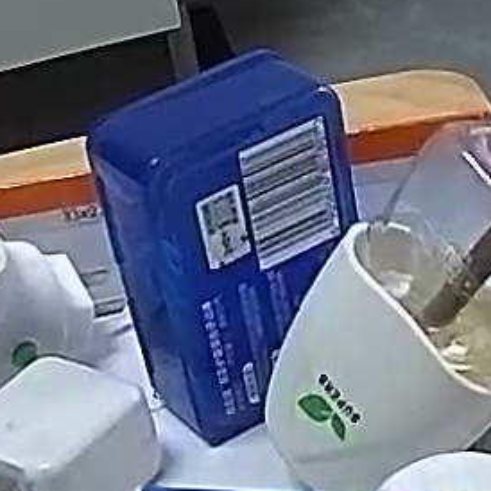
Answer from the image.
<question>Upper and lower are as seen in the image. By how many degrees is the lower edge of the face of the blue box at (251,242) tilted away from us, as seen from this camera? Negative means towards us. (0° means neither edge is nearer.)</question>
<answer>25</answer>
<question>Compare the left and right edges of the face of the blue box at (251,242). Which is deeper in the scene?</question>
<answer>Right</answer>
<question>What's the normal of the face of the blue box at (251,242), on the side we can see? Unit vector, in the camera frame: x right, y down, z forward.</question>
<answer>[0.50, 0.37, -0.79]</answer>
